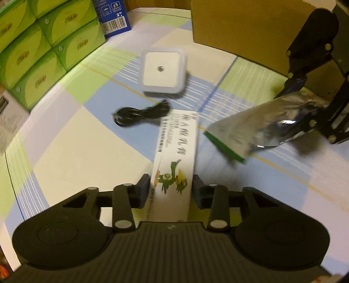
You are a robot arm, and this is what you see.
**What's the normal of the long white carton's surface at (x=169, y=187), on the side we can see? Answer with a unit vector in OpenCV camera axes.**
x=-0.06, y=-0.36, z=-0.93

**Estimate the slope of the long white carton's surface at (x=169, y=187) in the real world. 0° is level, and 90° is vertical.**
5 deg

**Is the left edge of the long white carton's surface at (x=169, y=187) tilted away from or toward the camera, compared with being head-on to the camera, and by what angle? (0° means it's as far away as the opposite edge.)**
5 deg away

